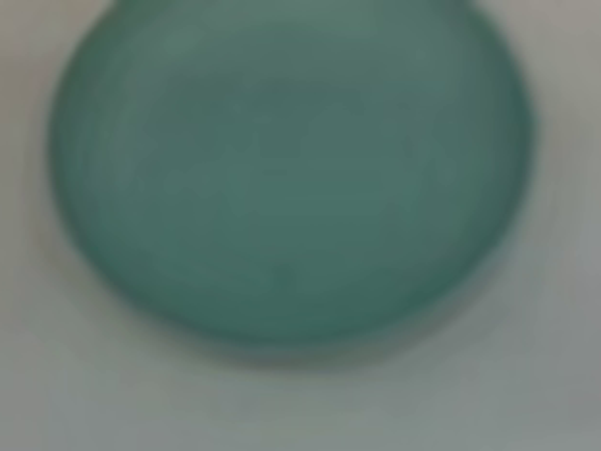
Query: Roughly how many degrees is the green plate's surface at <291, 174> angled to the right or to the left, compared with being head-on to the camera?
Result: Left by 3 degrees
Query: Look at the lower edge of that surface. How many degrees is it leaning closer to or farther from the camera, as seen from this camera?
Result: Closer by 32 degrees
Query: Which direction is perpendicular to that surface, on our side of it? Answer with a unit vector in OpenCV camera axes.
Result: (-0.04, -0.50, -0.86)
